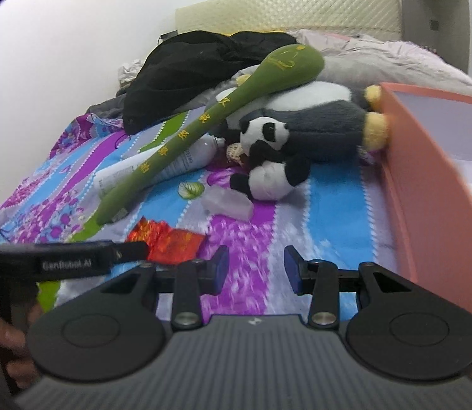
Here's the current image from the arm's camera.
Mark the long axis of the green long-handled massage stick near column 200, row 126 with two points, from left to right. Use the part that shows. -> column 97, row 222 and column 316, row 48
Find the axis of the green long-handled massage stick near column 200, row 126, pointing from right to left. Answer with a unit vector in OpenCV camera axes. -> (-0.77, 0.63, 0.06)
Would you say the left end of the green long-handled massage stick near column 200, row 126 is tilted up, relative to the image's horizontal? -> no
